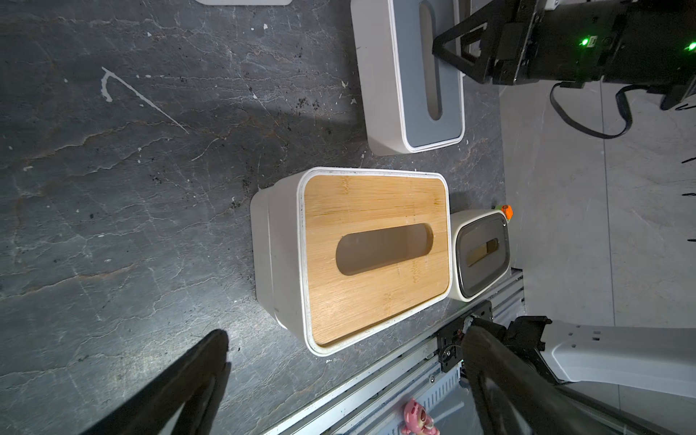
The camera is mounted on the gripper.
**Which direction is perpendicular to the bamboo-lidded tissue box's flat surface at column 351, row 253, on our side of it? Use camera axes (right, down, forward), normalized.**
(0.59, 0.00, -0.81)

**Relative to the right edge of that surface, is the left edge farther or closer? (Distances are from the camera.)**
Closer.

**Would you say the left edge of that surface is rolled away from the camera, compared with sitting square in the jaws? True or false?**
False.

